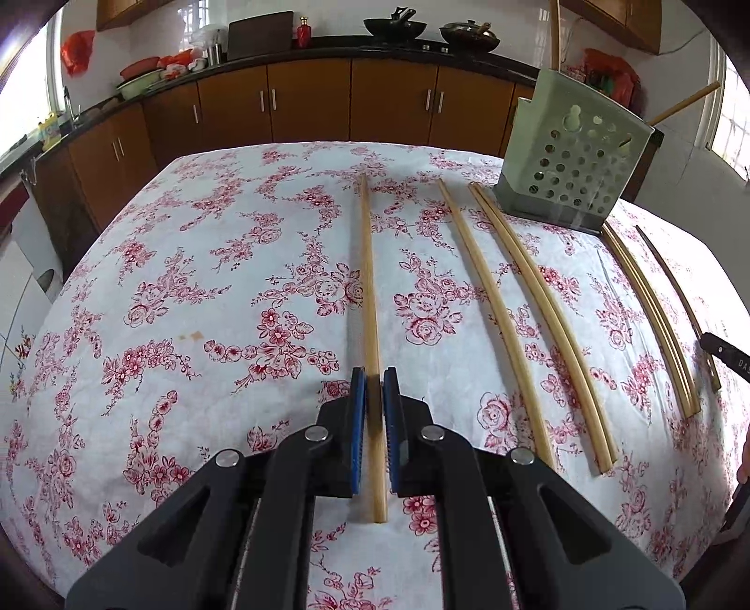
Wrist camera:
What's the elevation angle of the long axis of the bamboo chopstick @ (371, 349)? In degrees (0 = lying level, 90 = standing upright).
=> 1 degree
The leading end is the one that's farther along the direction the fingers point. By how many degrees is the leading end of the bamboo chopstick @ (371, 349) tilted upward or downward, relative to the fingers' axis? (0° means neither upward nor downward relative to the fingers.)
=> 35 degrees up
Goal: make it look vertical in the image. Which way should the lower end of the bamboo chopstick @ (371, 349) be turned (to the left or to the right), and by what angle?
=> turn it 3 degrees left
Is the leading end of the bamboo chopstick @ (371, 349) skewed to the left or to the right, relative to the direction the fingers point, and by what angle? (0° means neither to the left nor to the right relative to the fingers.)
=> 3 degrees left
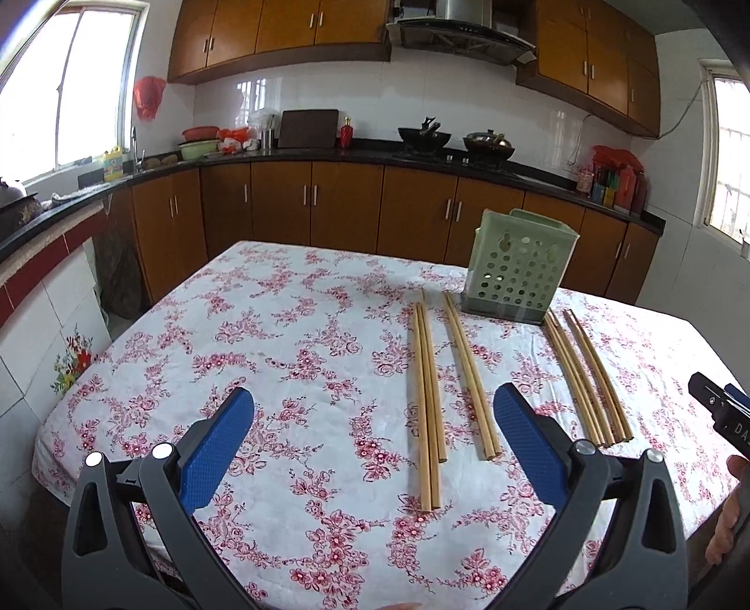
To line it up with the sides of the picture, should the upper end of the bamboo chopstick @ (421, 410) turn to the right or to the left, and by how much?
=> turn it 3 degrees right
